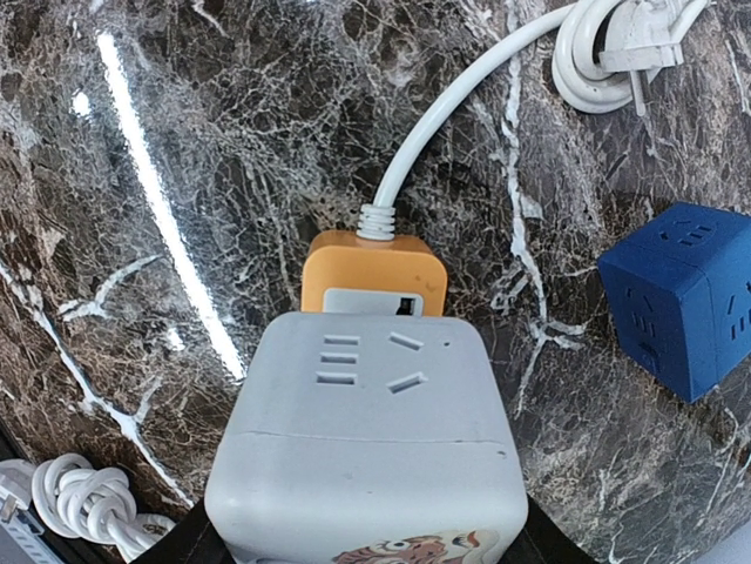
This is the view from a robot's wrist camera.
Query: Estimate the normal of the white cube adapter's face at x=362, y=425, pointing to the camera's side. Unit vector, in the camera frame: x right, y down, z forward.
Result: [0.03, -0.88, -0.48]
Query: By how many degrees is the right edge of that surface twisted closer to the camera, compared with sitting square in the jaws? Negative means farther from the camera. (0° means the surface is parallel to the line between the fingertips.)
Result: -2
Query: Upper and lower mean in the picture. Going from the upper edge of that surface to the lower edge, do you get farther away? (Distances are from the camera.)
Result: nope
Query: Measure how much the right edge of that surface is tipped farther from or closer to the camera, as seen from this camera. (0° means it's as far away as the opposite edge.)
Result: 1° farther from the camera
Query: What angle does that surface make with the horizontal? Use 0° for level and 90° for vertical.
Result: 78°
